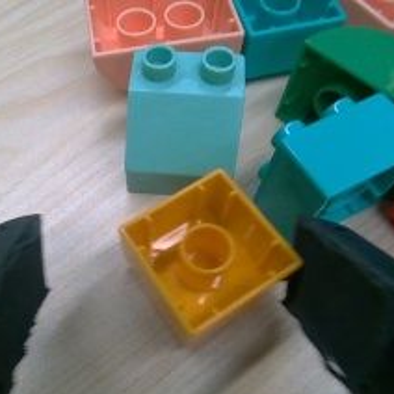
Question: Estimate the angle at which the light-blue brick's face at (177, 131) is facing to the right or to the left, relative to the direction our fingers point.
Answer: to the left by 7 deg

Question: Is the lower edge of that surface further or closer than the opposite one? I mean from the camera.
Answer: further

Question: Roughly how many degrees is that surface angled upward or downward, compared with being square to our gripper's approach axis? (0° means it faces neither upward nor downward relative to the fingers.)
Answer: downward by 3 deg

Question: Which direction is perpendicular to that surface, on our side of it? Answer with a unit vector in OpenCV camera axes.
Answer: (0.02, 0.29, -0.96)

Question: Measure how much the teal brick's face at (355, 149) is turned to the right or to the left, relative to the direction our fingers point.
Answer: to the left by 7 deg

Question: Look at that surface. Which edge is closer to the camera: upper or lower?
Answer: the lower edge

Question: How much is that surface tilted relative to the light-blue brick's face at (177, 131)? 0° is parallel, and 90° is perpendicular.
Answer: 44 deg

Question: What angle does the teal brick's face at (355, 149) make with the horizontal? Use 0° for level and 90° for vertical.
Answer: 3 deg

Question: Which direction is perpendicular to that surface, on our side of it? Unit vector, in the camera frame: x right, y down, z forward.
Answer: (0.05, -0.45, -0.89)

